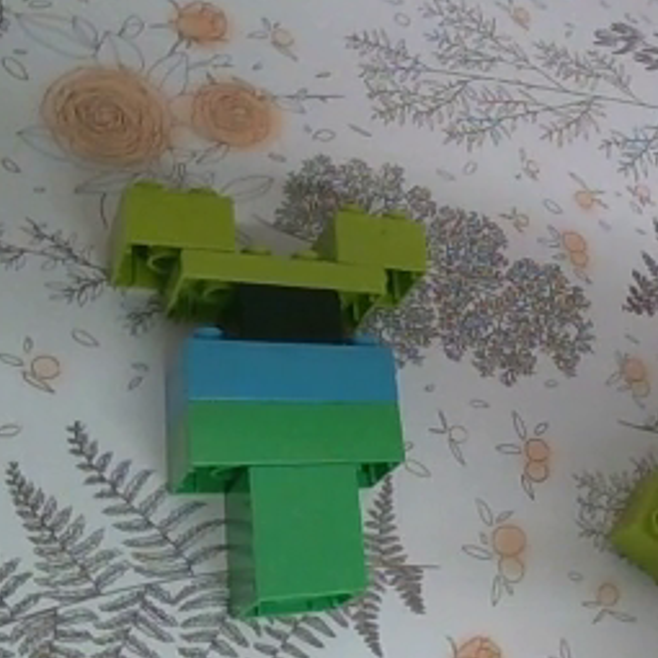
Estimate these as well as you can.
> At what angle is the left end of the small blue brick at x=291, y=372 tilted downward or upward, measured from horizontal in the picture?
2° up
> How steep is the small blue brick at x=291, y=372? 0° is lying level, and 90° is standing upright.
0°
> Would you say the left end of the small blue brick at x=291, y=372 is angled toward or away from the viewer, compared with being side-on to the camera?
toward
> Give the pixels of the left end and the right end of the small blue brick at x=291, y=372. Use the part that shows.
x=178, y=369 and x=397, y=375
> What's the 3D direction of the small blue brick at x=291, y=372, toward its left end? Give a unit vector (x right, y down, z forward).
x=-0.95, y=-0.05, z=-0.30
